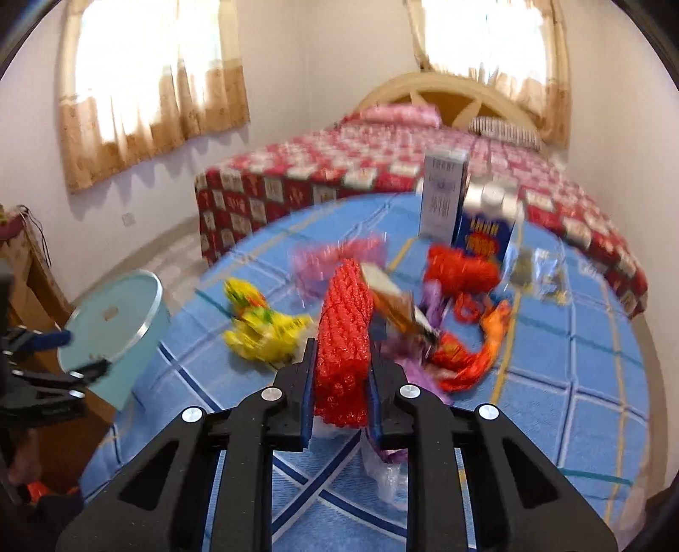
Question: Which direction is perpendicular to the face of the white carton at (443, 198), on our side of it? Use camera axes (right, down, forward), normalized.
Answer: x=-0.62, y=0.49, z=-0.61

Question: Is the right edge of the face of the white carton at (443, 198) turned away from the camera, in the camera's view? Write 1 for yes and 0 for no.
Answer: 0

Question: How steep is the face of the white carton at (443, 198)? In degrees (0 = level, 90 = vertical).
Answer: 90 deg

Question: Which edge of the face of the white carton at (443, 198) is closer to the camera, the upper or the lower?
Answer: Upper

